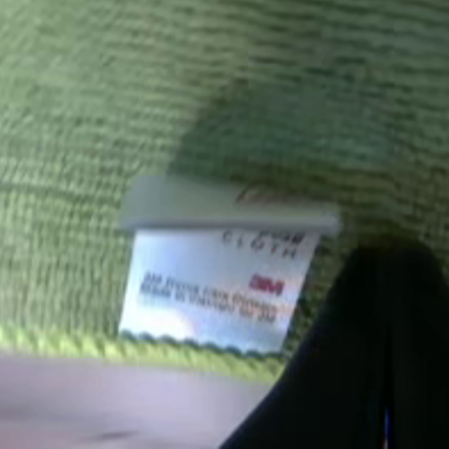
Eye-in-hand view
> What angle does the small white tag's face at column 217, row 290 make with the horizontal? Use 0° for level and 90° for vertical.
8°
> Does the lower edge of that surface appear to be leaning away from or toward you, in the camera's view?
Away
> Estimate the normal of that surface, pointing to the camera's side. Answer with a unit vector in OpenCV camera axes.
(-0.12, 0.56, -0.82)
